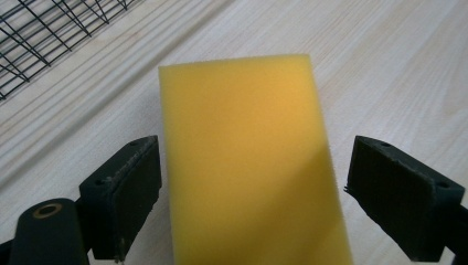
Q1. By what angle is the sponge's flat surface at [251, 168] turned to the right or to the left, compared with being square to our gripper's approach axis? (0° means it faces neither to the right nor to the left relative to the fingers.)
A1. Right by 4 degrees

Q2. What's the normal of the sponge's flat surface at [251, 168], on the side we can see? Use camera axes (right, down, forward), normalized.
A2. [0.07, -0.20, -0.98]

